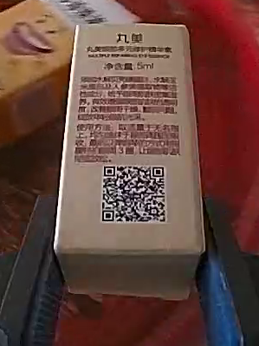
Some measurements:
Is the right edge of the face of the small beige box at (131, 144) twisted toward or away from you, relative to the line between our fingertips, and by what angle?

Toward me by 1°

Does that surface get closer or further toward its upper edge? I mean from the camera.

Further

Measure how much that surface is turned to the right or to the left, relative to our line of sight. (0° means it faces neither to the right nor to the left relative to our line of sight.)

To the left by 1°

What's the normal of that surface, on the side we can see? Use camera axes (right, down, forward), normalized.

x=-0.02, y=-0.48, z=-0.88

